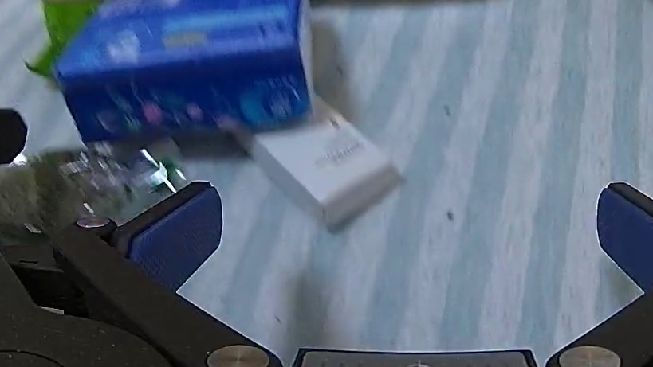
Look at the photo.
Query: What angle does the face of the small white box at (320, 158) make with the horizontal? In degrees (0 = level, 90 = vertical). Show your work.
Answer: Normal (right, down, forward): [-0.12, -0.52, -0.84]
Up: [-0.14, -0.48, -0.86]
Result: 3 degrees
